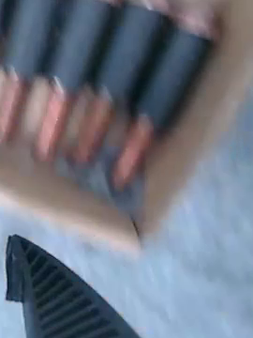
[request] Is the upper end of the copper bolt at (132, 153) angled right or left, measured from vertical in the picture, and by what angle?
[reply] Right by 24 deg
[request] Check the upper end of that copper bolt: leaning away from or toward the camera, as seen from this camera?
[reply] Toward the camera
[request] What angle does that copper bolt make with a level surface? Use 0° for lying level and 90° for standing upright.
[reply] 10 deg
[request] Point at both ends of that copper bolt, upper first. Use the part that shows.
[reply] (148, 117) and (117, 189)
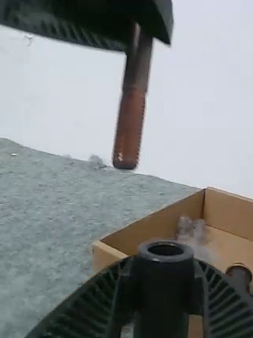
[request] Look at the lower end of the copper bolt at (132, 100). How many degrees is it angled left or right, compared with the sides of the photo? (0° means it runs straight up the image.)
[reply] Left by 7 deg
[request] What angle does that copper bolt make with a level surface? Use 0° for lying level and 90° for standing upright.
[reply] 74 deg
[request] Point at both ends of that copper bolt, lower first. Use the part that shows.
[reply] (124, 169) and (141, 24)
